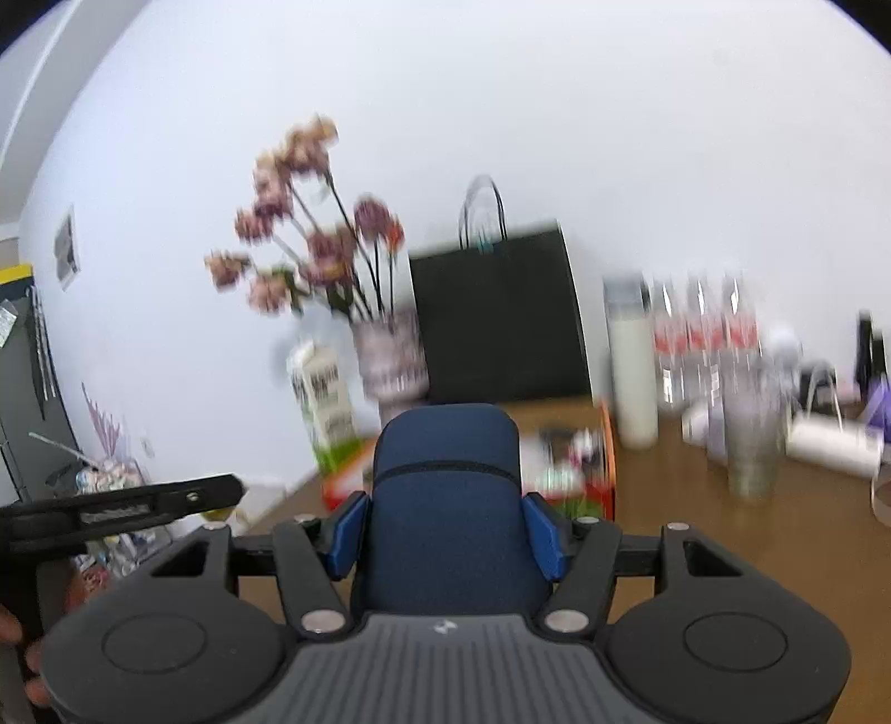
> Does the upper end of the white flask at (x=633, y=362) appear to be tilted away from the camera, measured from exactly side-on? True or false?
false
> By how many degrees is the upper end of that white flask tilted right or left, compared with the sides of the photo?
5° left
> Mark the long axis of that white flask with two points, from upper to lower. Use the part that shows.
(x=623, y=276) and (x=637, y=449)
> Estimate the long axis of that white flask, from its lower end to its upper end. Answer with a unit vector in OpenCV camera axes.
(-0.20, -0.96, -0.20)
